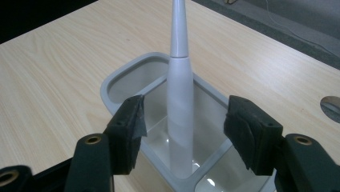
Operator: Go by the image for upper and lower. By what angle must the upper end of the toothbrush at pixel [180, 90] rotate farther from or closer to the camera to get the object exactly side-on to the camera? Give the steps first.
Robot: Ends: upper [179, 0]; lower [180, 178]
Axis, lower to upper (right, down, forward): x=-0.02, y=-0.96, z=-0.29
Result: Turn it 19° farther from the camera
